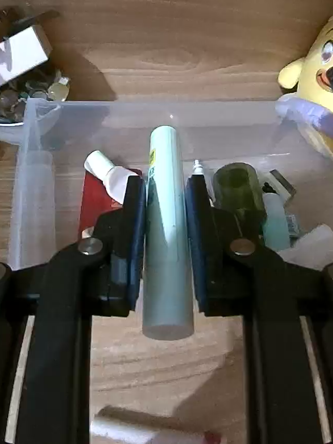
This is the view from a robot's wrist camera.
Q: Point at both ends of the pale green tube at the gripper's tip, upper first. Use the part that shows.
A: (164, 126) and (171, 340)
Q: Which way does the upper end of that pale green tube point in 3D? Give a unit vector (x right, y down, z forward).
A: x=-0.02, y=-0.82, z=0.57
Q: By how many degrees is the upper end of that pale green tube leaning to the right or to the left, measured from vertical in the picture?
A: 2° left
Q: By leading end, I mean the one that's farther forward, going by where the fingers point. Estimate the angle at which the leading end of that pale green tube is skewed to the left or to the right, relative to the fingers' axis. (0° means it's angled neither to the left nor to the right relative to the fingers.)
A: 1° left
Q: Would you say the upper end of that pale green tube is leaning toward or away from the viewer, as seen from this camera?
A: away
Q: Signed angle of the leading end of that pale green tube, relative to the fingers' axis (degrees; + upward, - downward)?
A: 19
